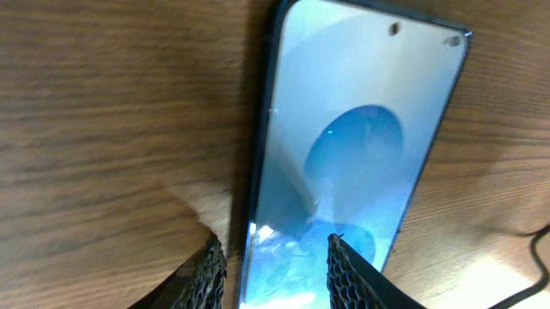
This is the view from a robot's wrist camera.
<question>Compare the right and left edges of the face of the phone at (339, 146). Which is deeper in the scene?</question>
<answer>The right edge.</answer>
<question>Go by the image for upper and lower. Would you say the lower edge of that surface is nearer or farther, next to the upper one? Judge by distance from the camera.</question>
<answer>Farther.</answer>
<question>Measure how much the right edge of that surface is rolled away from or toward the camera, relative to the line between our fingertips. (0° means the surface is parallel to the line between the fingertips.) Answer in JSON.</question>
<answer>{"direction": "away", "degrees": 25}</answer>
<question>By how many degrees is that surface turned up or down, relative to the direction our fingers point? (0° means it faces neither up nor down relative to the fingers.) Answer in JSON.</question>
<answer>{"direction": "down", "degrees": 1}</answer>
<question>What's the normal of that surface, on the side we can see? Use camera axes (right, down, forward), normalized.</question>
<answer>x=0.42, y=0.41, z=-0.81</answer>
